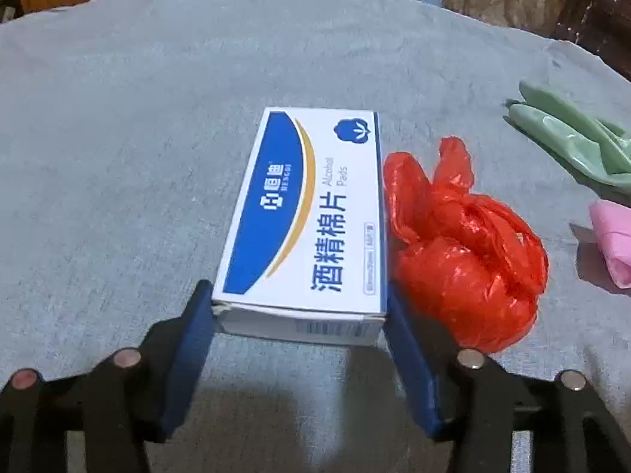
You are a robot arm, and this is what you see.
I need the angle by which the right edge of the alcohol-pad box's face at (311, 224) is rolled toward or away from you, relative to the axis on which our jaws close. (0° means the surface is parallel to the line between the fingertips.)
toward by 4°

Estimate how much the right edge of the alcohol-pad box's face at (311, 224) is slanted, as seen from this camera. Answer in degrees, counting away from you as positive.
-2

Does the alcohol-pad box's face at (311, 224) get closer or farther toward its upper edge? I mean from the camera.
farther

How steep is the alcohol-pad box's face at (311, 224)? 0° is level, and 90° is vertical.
3°

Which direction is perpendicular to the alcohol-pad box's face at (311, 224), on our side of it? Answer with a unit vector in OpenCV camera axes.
x=-0.02, y=-0.57, z=-0.82

